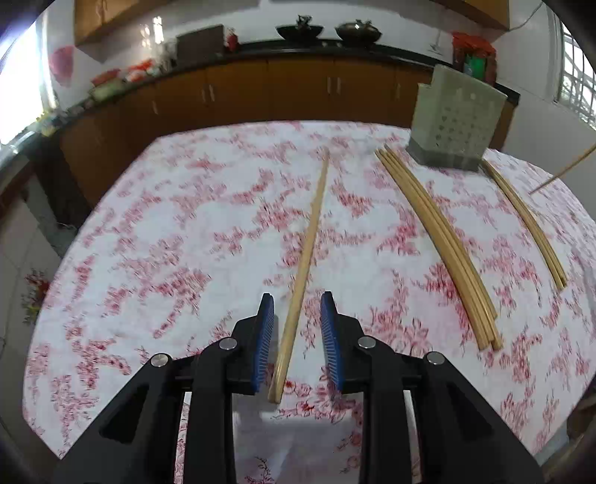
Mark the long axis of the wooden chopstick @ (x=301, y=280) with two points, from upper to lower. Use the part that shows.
(x=327, y=156) and (x=273, y=402)
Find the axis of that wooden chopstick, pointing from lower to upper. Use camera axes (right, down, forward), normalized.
x=0.19, y=-0.73, z=0.66
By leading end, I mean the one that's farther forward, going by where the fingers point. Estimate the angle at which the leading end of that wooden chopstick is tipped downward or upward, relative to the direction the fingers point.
33° up.
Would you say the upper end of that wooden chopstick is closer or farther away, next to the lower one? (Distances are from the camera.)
Farther away.
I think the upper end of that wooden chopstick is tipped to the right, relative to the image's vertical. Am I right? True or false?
True.
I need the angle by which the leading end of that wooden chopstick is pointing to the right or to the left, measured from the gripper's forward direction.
13° right.
